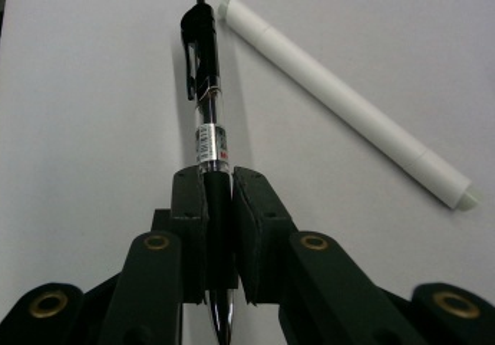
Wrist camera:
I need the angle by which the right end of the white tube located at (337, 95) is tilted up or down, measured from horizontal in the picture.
39° down.
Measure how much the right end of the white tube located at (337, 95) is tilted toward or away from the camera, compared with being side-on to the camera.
6° toward.
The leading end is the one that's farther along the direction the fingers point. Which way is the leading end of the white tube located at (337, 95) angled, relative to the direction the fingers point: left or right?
Left.
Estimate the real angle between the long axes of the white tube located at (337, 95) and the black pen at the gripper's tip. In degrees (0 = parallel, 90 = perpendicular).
39°.
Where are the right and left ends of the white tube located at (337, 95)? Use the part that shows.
(474, 205) and (221, 3)
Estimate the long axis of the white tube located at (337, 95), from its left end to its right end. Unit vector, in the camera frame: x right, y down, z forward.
x=0.71, y=0.69, z=-0.12
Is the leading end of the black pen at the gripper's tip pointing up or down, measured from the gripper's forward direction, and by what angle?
51° up.
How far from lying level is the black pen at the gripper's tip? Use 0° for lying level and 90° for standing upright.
0°.
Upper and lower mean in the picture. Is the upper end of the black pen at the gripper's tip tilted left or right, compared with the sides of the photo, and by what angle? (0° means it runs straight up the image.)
5° left.
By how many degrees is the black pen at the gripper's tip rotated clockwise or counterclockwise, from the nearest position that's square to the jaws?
5° counterclockwise.
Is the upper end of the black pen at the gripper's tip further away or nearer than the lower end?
Further away.
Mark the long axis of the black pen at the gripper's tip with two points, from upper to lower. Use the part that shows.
(197, 0) and (228, 344)
